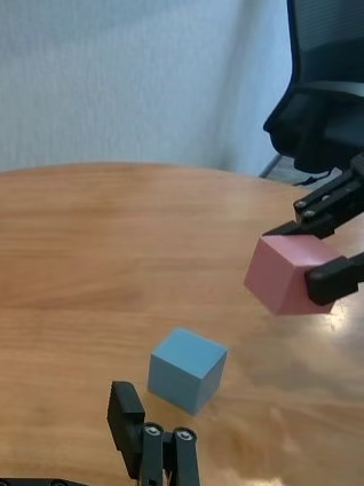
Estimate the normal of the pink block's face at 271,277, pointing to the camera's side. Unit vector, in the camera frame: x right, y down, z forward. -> (-0.89, 0.00, -0.46)
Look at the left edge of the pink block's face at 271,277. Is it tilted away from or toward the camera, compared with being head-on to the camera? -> Away from the camera
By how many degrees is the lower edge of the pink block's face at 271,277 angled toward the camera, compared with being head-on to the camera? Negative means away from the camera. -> -2
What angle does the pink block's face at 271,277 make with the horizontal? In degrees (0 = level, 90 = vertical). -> 81 degrees
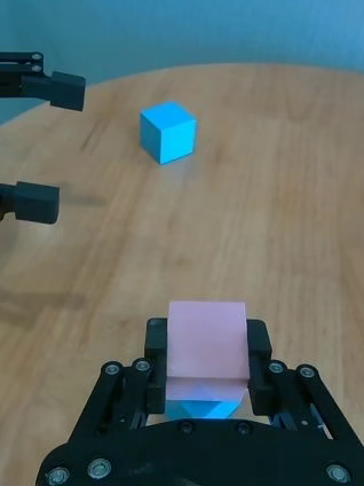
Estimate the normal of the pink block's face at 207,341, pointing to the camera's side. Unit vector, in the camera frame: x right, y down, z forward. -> (0.07, -0.58, -0.81)
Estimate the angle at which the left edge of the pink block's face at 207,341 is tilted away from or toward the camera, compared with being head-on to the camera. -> 7 degrees toward the camera
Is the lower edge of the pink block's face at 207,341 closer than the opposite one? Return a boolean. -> True
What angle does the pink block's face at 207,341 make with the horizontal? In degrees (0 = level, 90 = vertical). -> 6 degrees
